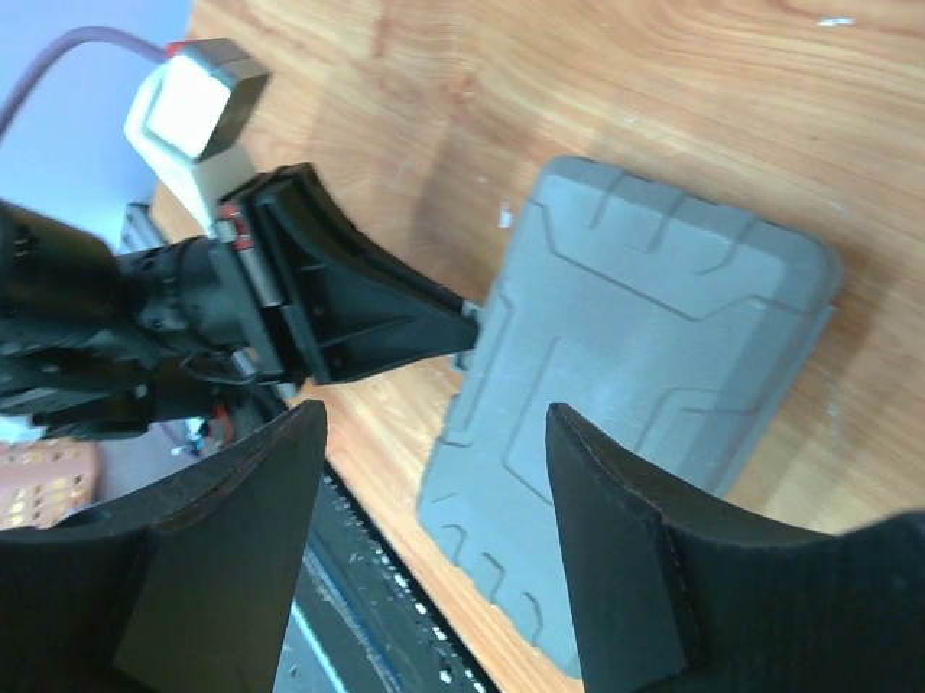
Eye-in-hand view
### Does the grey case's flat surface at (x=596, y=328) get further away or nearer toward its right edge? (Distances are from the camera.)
nearer

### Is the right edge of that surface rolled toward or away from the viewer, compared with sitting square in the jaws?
toward the viewer

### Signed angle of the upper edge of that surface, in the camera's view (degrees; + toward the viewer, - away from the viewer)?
1

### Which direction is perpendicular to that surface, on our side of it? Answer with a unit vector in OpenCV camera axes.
[-0.68, 0.03, -0.73]

